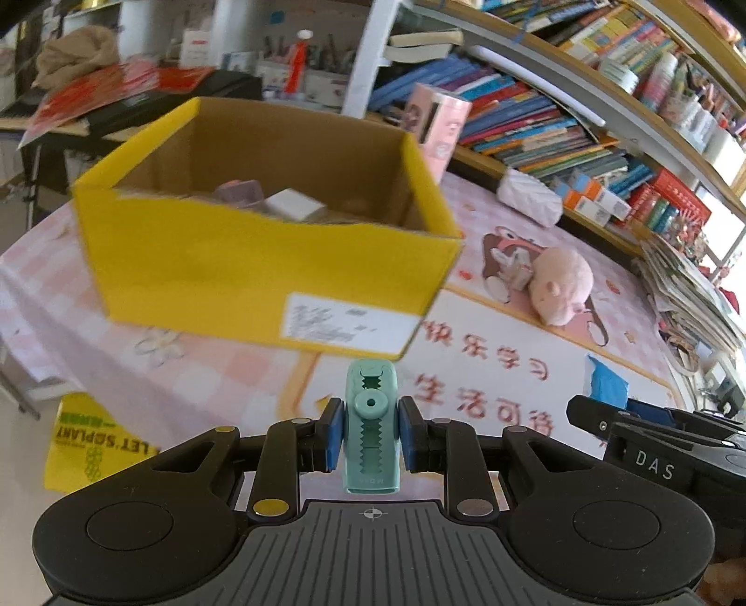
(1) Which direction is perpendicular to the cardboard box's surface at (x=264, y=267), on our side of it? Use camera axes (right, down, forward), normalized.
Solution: [0.10, 0.71, -0.70]
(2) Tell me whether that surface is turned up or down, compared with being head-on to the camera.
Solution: down
